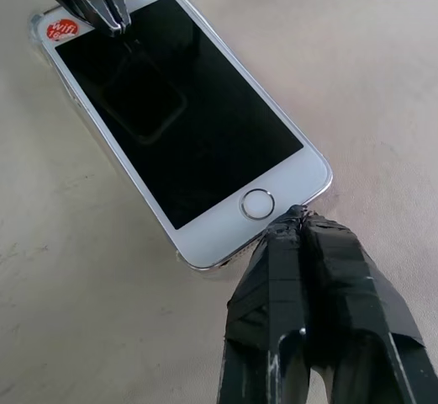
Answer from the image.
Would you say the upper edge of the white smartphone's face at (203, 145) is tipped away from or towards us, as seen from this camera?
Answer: away from us
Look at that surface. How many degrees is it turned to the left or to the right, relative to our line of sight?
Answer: 8 degrees to the left
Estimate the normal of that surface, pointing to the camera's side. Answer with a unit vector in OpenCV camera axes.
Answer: x=-0.08, y=-0.33, z=-0.94
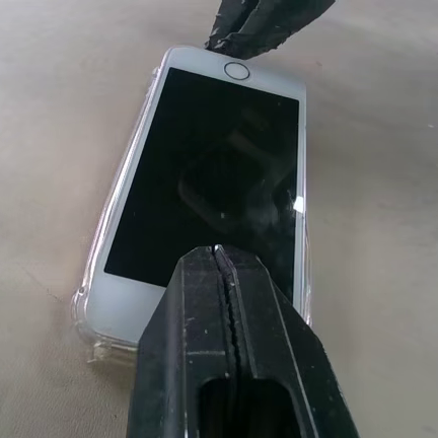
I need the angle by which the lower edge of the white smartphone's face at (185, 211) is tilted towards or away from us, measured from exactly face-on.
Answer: 36 degrees towards us
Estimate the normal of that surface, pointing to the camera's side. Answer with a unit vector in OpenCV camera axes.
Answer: x=0.26, y=-0.56, z=-0.79
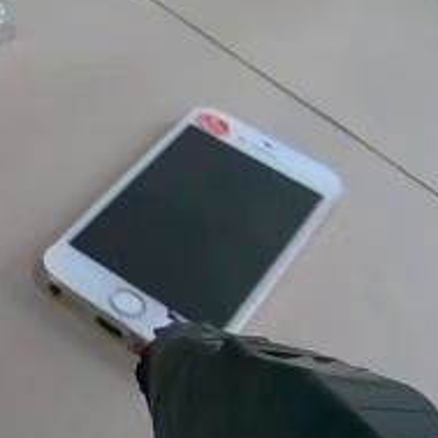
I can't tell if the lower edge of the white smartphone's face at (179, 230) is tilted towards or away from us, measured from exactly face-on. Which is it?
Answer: towards us
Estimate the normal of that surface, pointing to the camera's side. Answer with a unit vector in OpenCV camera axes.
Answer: x=0.41, y=-0.66, z=-0.62
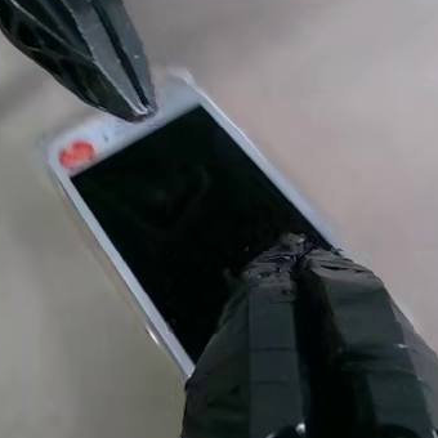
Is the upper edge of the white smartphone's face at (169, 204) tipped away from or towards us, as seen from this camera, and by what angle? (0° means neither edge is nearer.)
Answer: 29 degrees away from us
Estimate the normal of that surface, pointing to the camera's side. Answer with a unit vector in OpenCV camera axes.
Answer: x=-0.06, y=-0.45, z=-0.89
